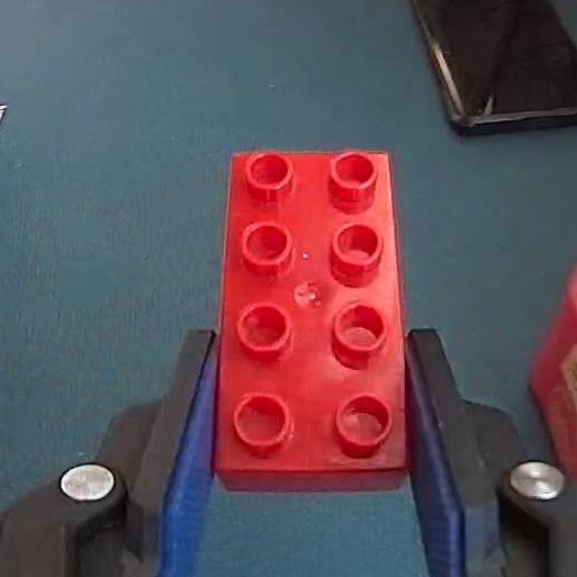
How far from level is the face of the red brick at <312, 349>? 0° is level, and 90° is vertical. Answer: 5 degrees.
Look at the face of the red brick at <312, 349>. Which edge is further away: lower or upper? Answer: Upper.
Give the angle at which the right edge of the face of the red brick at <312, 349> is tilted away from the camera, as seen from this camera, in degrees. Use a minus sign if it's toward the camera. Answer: -1
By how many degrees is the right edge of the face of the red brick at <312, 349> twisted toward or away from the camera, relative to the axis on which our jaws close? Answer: Toward by 1 degree.
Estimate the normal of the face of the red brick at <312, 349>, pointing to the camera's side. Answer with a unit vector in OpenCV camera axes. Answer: (-0.04, -0.49, -0.87)
